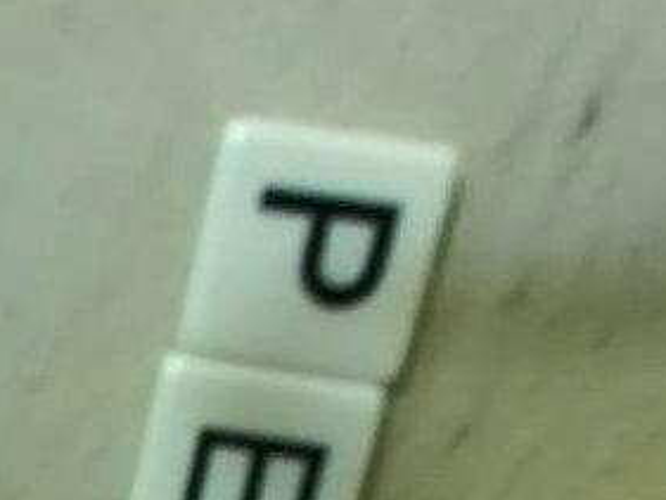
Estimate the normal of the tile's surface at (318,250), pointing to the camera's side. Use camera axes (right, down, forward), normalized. (0.14, 0.05, -0.99)
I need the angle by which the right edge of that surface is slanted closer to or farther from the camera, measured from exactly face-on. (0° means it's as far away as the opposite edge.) 8 degrees farther
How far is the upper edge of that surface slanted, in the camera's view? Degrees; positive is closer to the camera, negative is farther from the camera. 3
